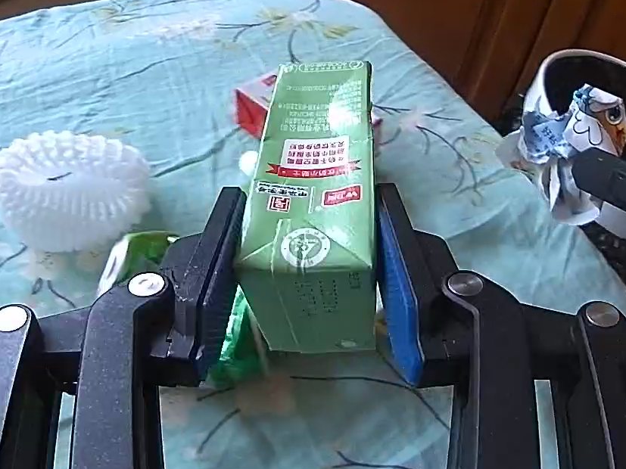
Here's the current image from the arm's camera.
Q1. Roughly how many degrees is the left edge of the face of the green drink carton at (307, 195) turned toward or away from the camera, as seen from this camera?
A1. Away from the camera by 2°.

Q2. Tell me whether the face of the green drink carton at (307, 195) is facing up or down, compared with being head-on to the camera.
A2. Up.

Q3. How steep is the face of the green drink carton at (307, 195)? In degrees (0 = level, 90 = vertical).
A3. 7°.

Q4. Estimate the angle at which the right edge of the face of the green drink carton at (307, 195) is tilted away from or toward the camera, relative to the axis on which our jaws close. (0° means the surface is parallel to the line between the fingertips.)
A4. Toward the camera by 3°.

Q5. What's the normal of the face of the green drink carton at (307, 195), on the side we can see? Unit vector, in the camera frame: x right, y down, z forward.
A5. [-0.02, -0.52, -0.85]

